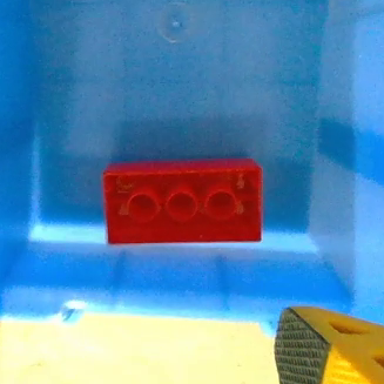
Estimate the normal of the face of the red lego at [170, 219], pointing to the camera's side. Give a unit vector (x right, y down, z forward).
x=0.05, y=0.13, z=-0.99
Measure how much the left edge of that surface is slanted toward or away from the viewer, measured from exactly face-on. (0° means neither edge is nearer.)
0°
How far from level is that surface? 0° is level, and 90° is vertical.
9°
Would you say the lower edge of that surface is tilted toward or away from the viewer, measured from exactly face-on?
away
